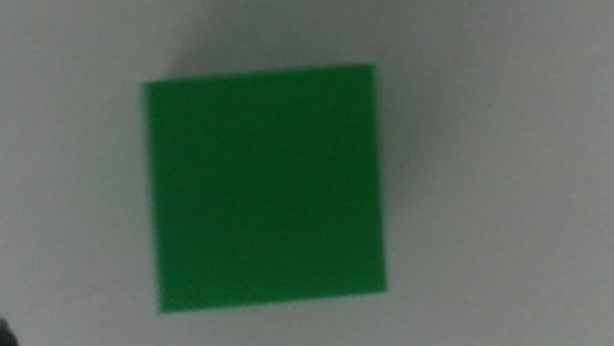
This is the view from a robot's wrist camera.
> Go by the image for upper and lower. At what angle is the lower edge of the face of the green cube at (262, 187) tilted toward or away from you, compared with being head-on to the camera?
Away from me by 5 deg.
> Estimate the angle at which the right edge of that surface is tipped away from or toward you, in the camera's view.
0 deg.
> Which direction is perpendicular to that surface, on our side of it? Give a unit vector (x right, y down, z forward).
[0.05, 0.08, -1.00]
